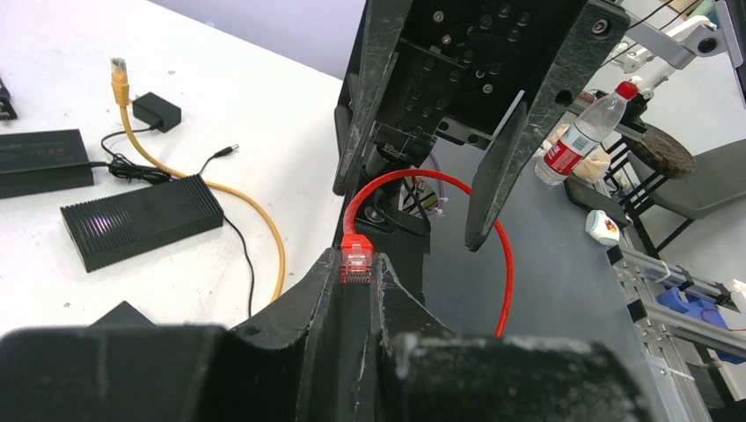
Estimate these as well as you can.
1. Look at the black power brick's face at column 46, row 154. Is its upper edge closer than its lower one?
No.
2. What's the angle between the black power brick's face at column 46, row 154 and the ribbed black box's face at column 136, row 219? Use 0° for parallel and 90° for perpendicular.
1°.
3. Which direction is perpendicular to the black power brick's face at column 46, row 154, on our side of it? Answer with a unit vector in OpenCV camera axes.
[0.36, -0.61, -0.70]
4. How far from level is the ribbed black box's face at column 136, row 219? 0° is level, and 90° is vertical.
1°.
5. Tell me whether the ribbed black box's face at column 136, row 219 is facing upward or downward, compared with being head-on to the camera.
Upward.
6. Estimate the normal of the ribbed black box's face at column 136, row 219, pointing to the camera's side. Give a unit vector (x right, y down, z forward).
[0.37, -0.61, -0.70]
